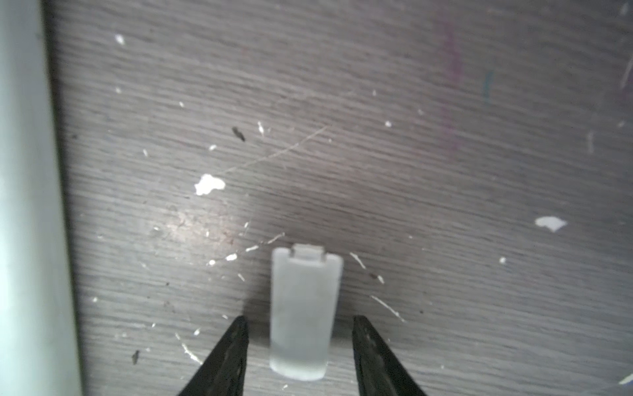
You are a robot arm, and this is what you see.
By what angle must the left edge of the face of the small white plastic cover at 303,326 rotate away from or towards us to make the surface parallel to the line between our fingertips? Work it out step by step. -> Normal (right, down, forward): (0.10, 0.26, -0.96)
Line between the fingertips: (1.00, 0.00, 0.07)
Result: turn it 1 degree away from us
